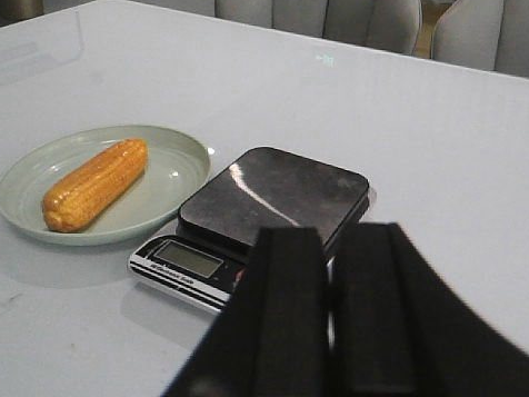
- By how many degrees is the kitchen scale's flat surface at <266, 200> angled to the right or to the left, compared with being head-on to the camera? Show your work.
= Normal (right, down, forward): (-0.01, -0.81, -0.59)
Result: 1° to the left.
